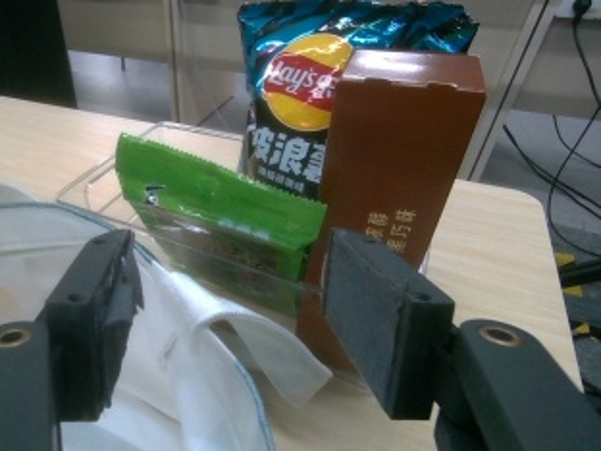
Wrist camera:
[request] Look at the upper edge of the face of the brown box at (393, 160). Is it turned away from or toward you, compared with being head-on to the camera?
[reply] toward
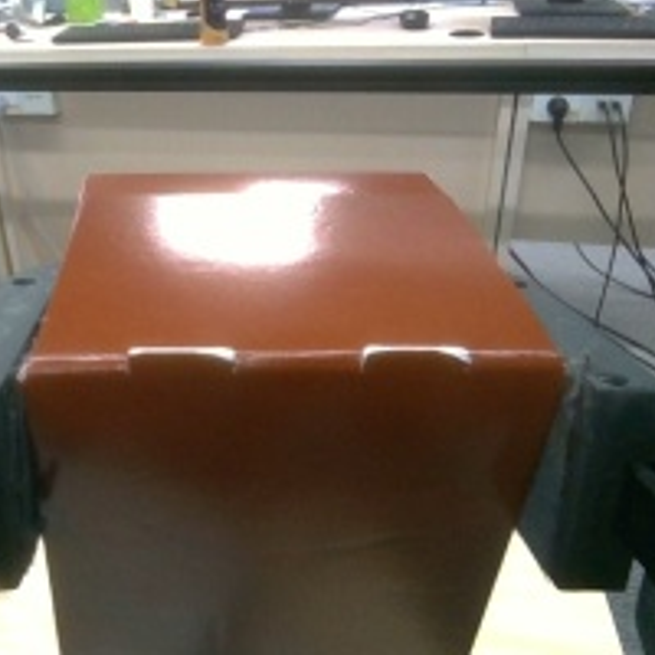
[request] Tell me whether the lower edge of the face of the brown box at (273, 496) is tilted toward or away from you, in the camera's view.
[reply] away
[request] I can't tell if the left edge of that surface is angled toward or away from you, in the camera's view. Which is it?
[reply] toward
